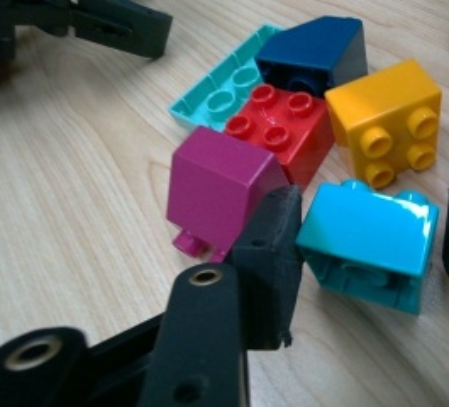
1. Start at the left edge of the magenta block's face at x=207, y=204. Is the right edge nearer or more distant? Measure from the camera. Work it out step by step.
Normal (right, down, forward): (-0.69, 0.21, -0.69)
Result: nearer
